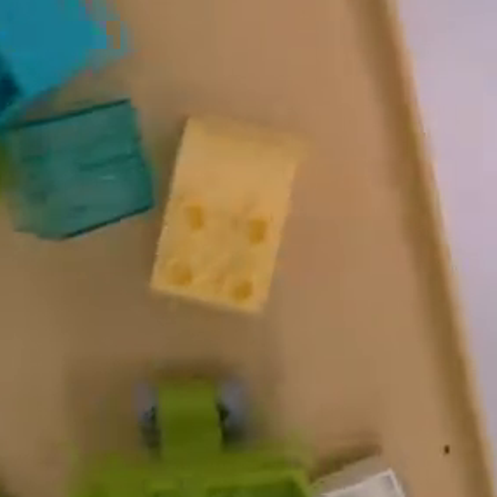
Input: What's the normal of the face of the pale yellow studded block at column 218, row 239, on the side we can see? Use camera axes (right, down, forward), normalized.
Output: [0.02, 0.24, -0.97]
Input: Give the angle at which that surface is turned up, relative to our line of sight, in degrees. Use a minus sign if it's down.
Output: -13
